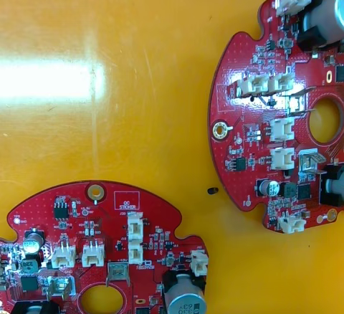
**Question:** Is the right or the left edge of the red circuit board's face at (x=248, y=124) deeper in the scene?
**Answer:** right

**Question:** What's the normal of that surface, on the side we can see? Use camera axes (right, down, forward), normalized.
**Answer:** x=0.31, y=0.01, z=-0.95

